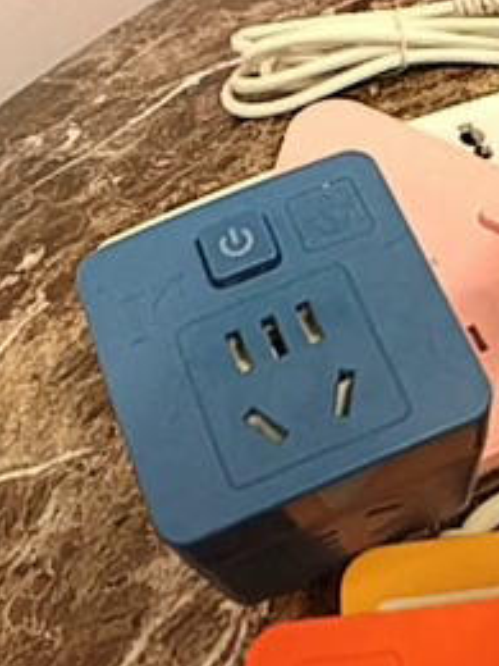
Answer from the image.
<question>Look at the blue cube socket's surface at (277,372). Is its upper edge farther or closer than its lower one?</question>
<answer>Farther</answer>
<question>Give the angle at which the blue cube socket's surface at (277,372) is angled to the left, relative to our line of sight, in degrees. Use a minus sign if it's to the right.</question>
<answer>10</answer>
